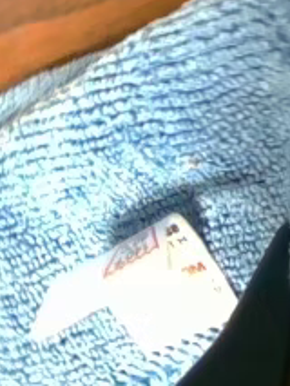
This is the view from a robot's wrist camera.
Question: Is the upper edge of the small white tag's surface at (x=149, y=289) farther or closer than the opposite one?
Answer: closer

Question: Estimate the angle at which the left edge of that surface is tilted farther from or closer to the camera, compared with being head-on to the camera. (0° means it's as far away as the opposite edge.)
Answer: farther by 41 degrees

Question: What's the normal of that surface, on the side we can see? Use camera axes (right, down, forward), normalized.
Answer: (-0.63, 0.23, -0.74)

